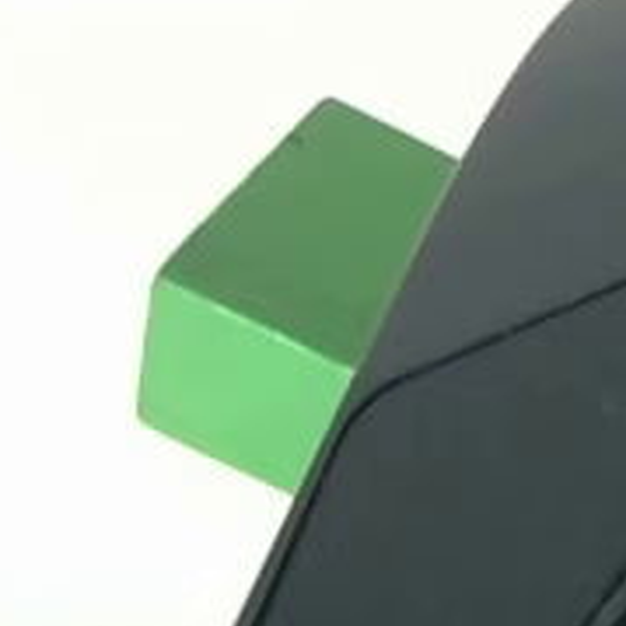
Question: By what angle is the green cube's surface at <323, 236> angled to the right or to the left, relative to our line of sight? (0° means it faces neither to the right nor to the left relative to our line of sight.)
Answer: Right by 5 degrees

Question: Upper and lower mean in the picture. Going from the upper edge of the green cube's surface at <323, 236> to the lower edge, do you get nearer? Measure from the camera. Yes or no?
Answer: Yes

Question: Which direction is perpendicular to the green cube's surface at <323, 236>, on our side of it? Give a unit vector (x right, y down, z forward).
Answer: [0.06, -0.56, -0.83]

